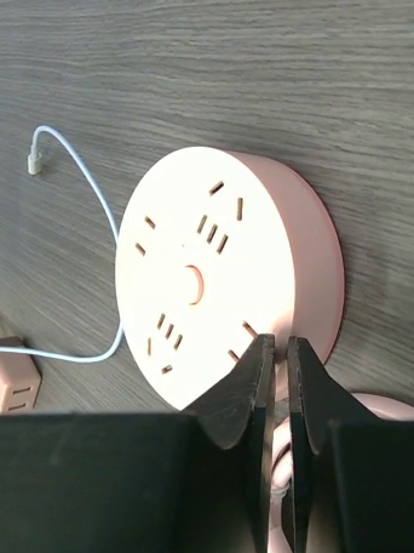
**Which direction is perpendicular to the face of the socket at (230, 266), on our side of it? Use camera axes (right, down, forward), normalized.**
[-0.74, 0.06, -0.67]

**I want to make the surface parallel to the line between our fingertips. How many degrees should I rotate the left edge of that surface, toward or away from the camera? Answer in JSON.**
{"turn": "toward", "degrees": 38}

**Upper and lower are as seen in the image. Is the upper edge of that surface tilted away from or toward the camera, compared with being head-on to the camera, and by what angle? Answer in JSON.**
{"direction": "toward", "degrees": 3}

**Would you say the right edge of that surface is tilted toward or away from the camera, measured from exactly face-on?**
toward

